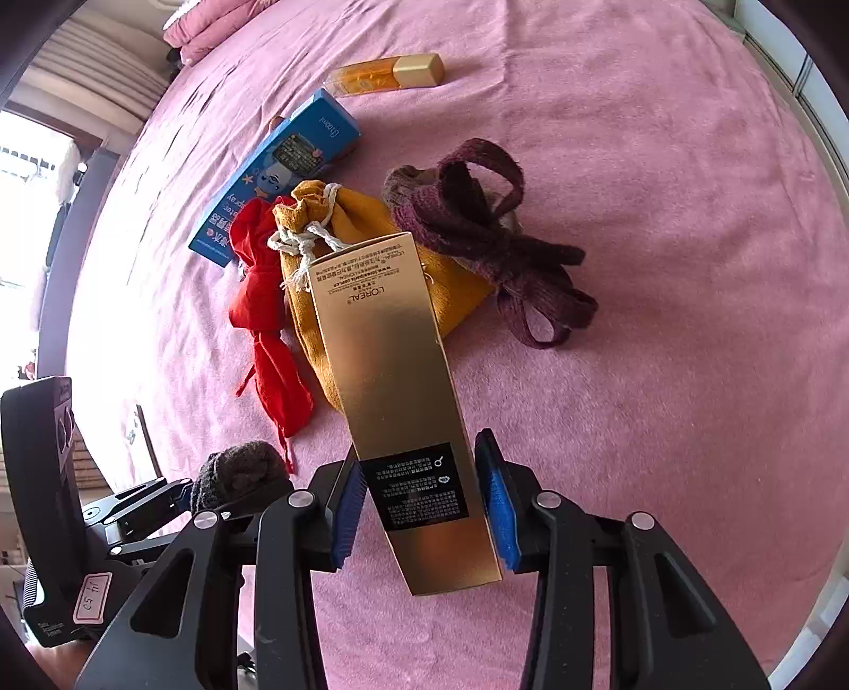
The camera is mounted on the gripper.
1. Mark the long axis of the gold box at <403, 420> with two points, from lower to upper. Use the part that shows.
<448, 596> and <365, 240>
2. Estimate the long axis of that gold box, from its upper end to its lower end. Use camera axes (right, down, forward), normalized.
[0.21, 0.98, 0.00]
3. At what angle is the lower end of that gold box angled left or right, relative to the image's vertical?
right by 13 deg
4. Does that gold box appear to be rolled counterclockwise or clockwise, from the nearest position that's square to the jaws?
counterclockwise
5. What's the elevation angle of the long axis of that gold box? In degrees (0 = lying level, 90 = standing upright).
12 deg
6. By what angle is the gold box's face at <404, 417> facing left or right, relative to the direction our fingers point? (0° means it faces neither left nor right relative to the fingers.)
left by 3 deg
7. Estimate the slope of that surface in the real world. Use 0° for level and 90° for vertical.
20 deg
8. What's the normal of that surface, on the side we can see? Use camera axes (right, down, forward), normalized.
[-0.04, 0.01, -1.00]
